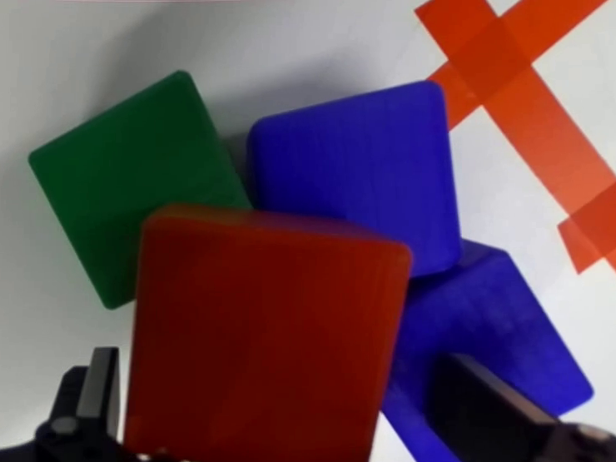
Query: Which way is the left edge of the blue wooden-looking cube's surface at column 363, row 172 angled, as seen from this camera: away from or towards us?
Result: Towards.
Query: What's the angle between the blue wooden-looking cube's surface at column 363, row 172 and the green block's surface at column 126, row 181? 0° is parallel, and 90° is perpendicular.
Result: 2°.
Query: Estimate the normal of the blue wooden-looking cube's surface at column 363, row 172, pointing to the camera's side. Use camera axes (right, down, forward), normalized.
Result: (0.14, 0.10, -0.98)
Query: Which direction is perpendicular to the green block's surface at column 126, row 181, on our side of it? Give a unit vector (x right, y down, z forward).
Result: (0.12, 0.12, -0.99)
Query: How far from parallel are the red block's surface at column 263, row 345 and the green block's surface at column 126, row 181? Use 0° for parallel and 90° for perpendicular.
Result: 1°.
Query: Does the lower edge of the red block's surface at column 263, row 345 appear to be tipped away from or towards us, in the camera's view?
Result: Away.
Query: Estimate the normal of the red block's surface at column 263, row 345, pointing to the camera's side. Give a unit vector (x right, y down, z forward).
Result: (0.12, 0.11, -0.99)
